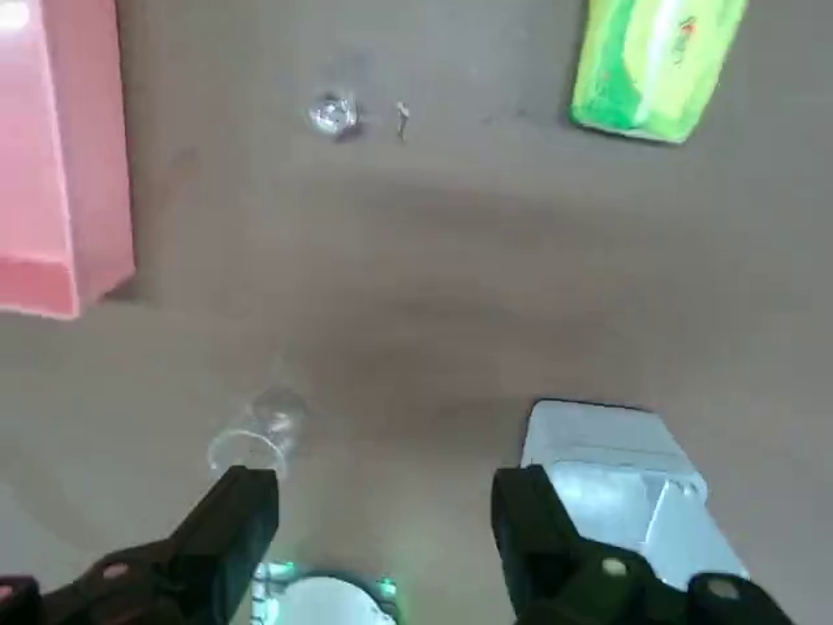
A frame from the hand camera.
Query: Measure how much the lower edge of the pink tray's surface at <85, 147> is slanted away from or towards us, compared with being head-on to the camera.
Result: 7° away
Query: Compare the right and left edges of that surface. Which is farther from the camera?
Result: Right
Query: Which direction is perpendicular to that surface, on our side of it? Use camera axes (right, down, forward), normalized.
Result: (0.99, 0.13, 0.06)
